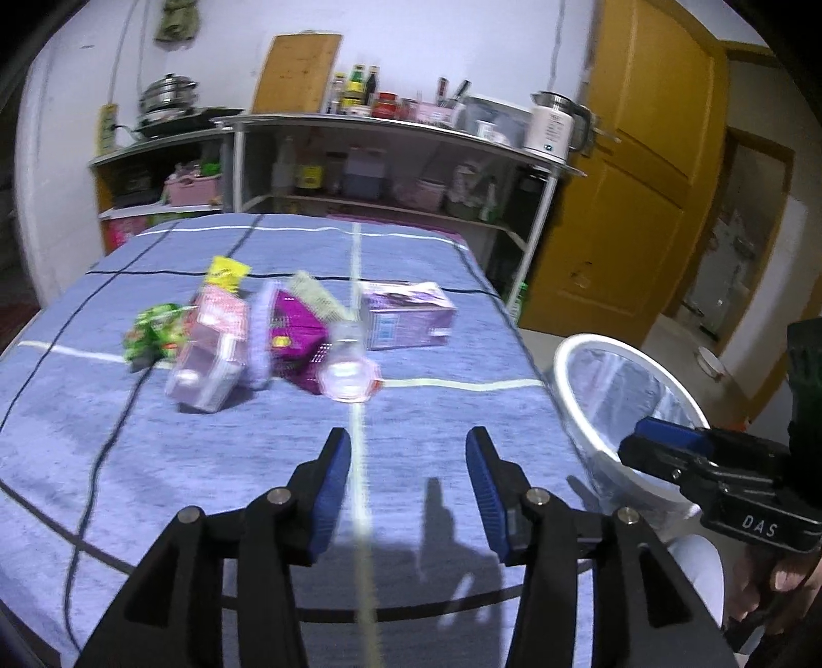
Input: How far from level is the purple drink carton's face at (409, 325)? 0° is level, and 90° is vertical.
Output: 85 degrees.
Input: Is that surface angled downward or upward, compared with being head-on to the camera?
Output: Downward.
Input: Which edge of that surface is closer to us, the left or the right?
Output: The left edge.
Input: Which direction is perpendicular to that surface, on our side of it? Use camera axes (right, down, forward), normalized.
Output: x=0.36, y=0.53, z=-0.77
